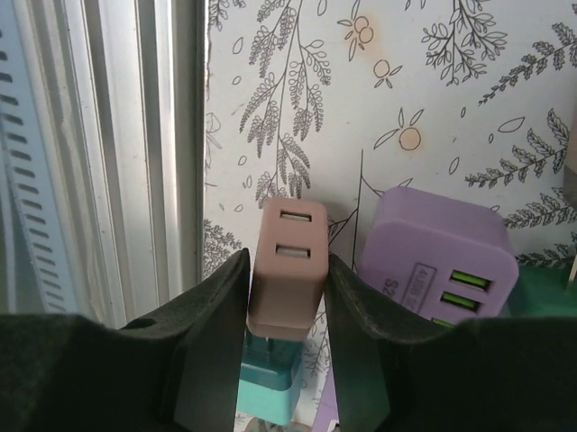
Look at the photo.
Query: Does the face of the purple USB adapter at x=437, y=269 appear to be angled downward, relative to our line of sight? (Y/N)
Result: Y
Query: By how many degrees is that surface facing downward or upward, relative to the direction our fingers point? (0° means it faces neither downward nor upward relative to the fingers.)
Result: 25° up
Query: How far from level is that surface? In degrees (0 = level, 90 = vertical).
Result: 1°
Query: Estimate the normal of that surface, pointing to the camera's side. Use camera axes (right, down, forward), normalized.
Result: (-0.35, 0.39, -0.85)
